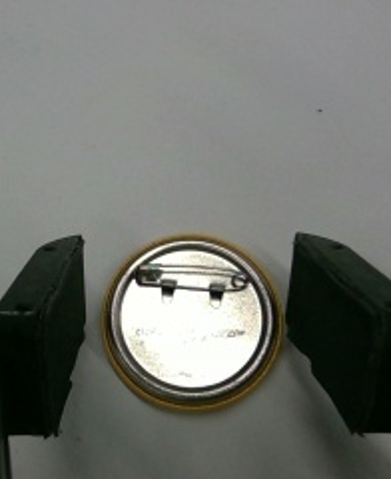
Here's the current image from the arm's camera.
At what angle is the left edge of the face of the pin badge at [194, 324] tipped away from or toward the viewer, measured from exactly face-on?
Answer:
3 degrees toward
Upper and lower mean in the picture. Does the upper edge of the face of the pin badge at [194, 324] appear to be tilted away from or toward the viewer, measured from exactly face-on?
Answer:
away
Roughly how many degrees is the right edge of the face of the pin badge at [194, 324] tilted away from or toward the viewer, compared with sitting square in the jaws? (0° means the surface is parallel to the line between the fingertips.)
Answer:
3 degrees toward
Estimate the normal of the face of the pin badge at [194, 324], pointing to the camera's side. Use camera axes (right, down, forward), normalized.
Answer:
(0.05, -0.44, -0.89)
